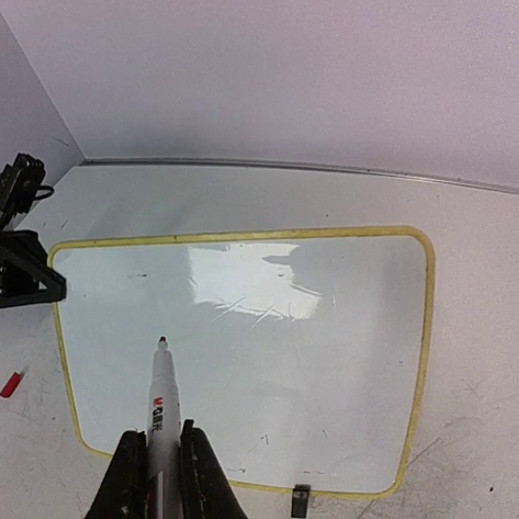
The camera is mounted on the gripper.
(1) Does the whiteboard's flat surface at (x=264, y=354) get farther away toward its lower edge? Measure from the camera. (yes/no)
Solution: Yes.
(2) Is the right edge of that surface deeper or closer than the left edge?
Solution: Closer.
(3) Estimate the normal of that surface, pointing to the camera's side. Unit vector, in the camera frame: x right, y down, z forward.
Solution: x=-0.21, y=0.21, z=-0.95
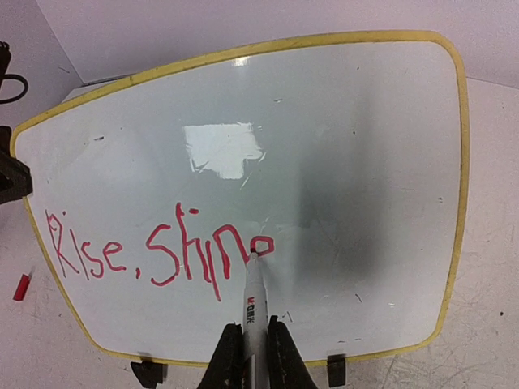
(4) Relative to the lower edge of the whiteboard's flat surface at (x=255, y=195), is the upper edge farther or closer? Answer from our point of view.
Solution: Closer.
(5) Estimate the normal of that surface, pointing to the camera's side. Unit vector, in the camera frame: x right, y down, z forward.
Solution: x=-0.10, y=0.32, z=-0.94
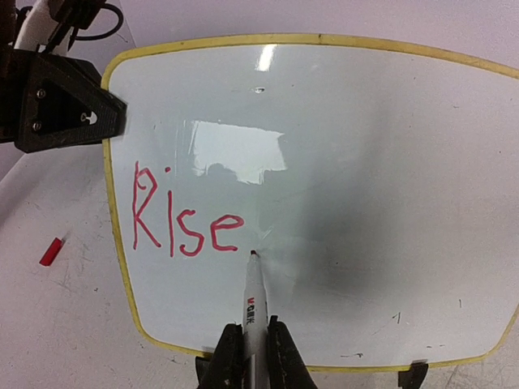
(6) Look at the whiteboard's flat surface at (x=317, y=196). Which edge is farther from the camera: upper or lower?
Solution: The lower edge.
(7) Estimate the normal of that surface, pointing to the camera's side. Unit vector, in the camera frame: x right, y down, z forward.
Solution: x=-0.20, y=0.27, z=-0.94
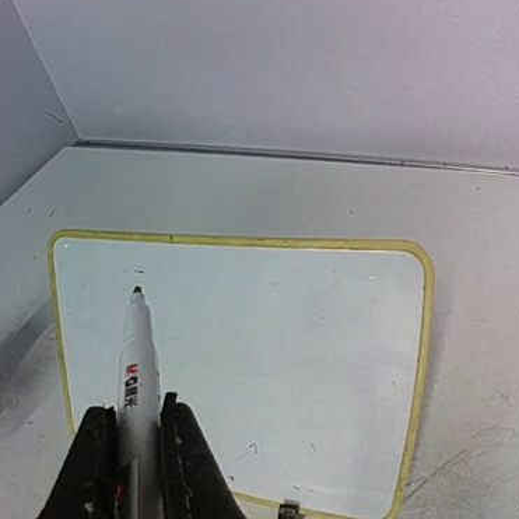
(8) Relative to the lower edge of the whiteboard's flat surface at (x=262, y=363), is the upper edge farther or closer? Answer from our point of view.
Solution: Closer.
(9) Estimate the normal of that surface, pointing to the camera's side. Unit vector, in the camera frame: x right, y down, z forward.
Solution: x=-0.34, y=0.20, z=-0.92
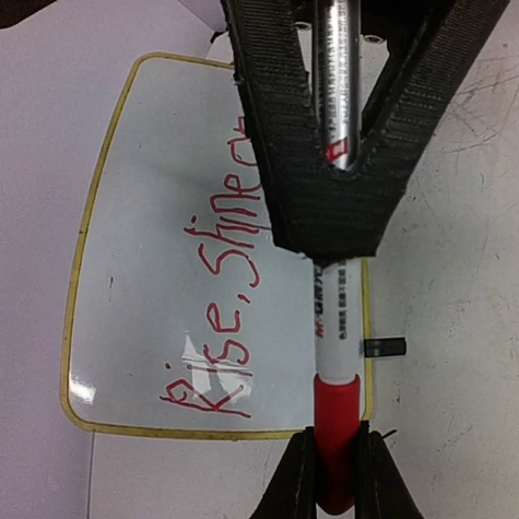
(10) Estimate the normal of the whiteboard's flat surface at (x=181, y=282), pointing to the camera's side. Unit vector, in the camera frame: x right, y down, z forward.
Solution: x=0.19, y=-0.29, z=-0.94
